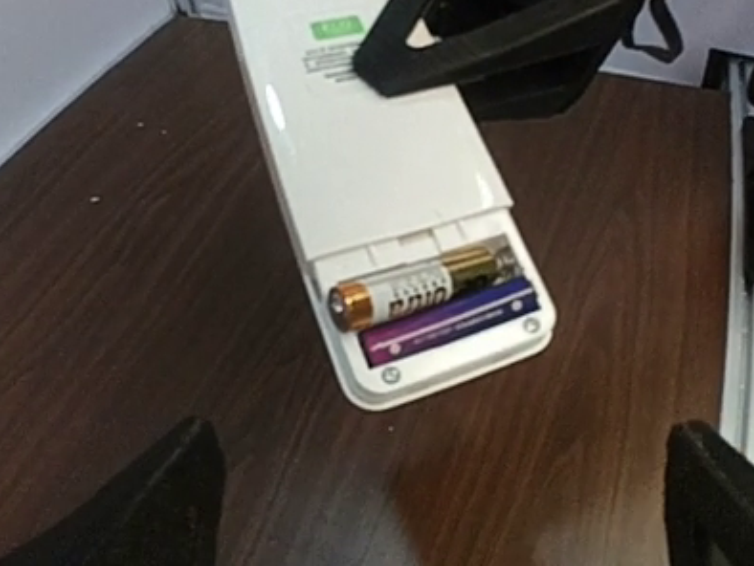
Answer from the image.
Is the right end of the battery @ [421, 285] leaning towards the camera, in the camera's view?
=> no
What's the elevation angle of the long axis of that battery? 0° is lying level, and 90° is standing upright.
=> 14°
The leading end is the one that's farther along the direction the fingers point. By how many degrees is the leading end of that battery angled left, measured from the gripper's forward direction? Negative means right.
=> -56
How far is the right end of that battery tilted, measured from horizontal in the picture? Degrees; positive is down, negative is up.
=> -19
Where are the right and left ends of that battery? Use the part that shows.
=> [511, 253] and [331, 315]
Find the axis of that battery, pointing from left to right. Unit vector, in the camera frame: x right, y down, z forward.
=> (0.88, -0.28, 0.39)
